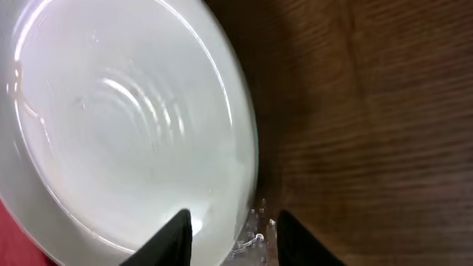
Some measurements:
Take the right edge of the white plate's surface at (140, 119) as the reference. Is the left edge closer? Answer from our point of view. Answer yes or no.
No.
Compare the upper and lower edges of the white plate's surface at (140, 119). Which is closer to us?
Upper.
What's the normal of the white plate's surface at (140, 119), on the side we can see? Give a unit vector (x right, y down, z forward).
x=-0.32, y=0.20, z=-0.93
